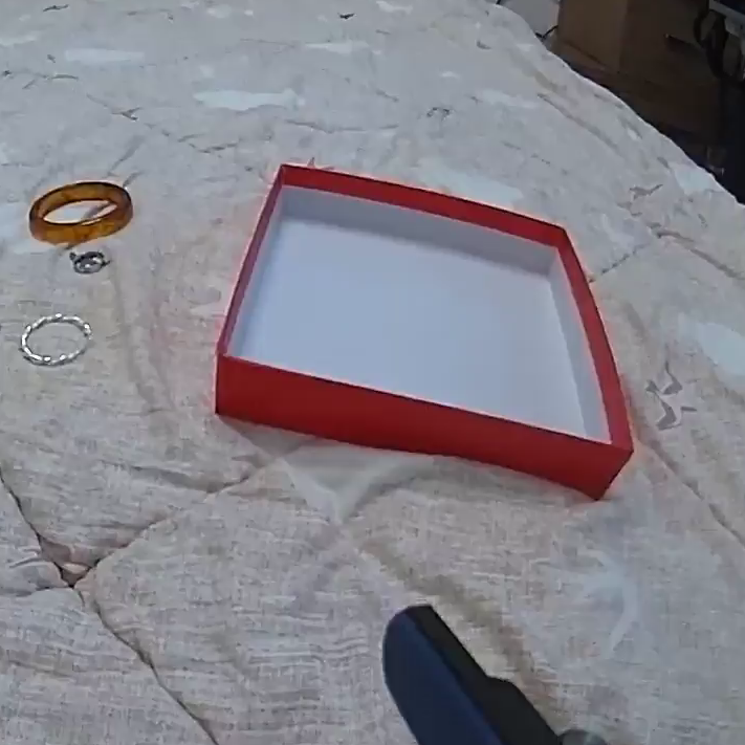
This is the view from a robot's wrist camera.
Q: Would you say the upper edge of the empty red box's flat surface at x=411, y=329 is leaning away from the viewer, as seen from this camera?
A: yes
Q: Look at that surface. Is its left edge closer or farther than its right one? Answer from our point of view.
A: closer
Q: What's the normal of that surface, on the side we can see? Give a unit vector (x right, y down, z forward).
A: (0.20, -0.71, -0.67)
